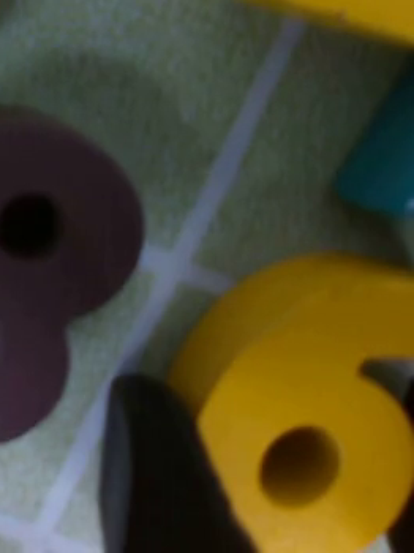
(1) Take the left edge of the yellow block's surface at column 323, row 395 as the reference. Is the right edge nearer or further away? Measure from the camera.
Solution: further away
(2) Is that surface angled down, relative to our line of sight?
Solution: yes
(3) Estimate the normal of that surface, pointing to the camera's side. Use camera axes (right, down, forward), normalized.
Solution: [0.34, 0.34, -0.88]
